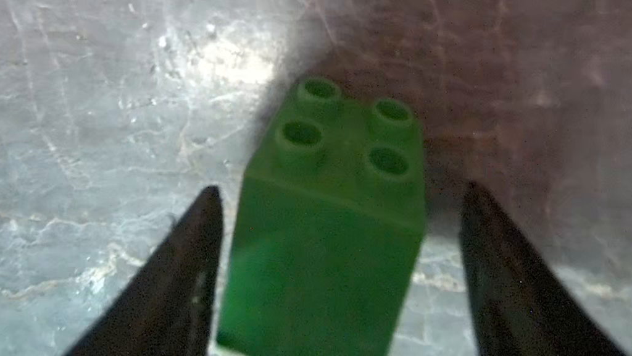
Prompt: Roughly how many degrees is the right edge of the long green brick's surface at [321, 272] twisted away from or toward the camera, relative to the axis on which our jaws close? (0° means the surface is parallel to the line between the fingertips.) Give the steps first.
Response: Normal (right, down, forward): x=-0.19, y=0.60, z=-0.78
Line between the fingertips: x=1.00, y=0.00, z=-0.04
Result: Toward by 9 degrees.

